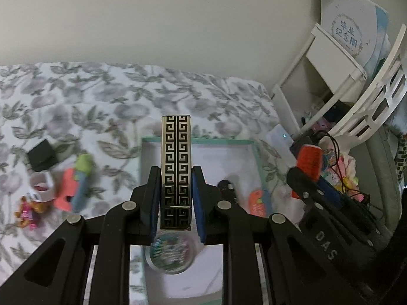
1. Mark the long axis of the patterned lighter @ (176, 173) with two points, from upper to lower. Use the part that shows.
(176, 114) and (175, 231)
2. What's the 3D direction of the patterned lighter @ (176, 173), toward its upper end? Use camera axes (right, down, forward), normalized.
[-0.04, -0.98, 0.21]
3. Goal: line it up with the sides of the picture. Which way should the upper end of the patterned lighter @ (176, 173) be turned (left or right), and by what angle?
0 degrees
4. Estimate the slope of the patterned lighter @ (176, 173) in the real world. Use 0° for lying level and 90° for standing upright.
14 degrees
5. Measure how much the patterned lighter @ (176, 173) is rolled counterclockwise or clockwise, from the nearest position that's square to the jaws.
Clockwise by 1 degree
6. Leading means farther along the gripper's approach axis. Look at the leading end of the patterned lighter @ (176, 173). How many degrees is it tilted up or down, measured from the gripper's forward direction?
Up by 54 degrees
